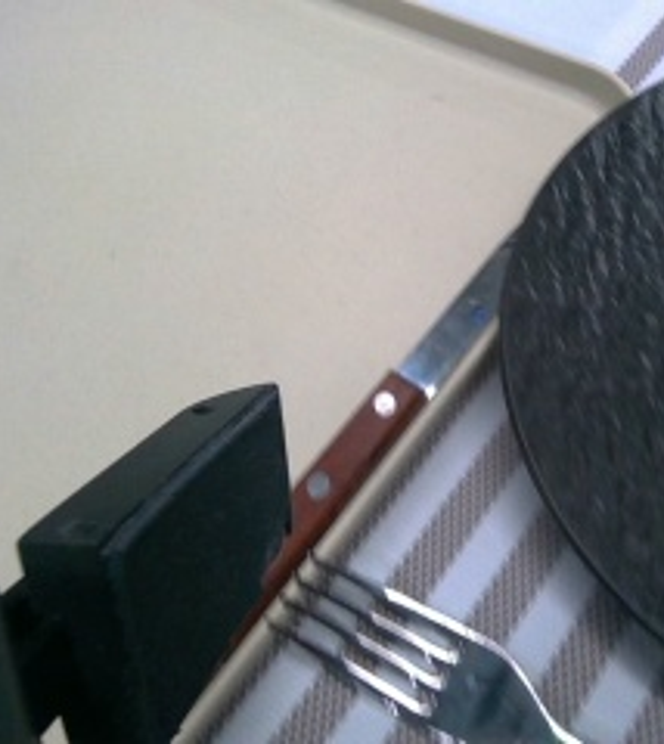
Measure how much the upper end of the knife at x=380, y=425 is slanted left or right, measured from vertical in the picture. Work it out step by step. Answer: Ends: upper x=518, y=243; lower x=225, y=631
Result: right by 37°
